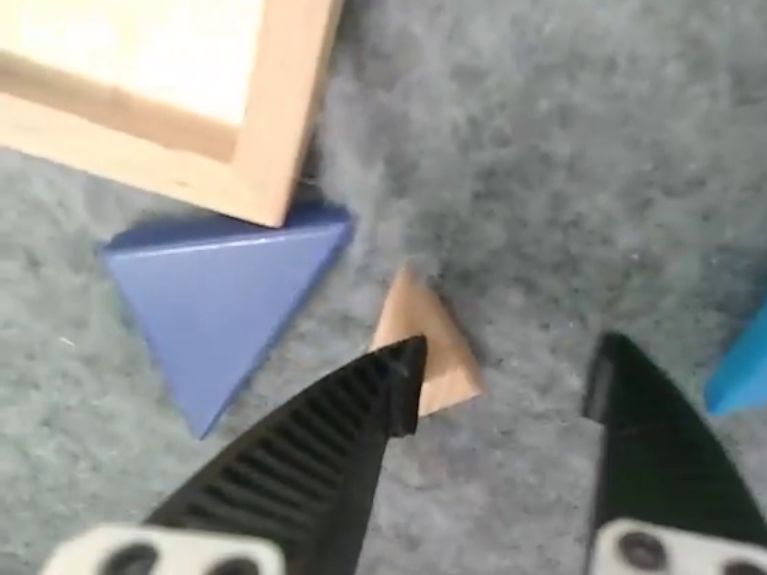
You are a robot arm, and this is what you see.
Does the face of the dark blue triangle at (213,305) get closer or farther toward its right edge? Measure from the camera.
closer

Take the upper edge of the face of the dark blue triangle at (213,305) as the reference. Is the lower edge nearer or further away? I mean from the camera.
further away

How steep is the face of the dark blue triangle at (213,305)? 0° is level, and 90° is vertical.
2°

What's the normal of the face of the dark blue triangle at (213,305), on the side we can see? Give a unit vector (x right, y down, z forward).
x=-0.11, y=0.57, z=-0.82

